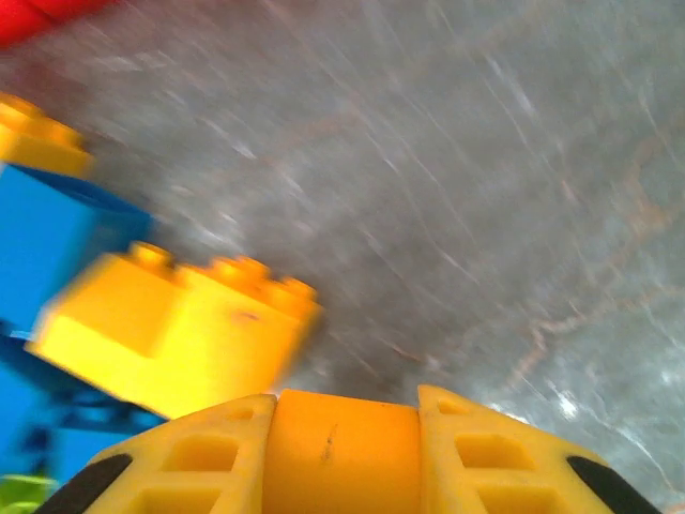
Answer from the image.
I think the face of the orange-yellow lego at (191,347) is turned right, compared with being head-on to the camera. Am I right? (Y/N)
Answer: N
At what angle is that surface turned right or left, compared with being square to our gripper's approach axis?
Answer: 6 degrees left
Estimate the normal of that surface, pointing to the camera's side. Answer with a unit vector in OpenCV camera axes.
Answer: x=-0.11, y=0.01, z=-0.99
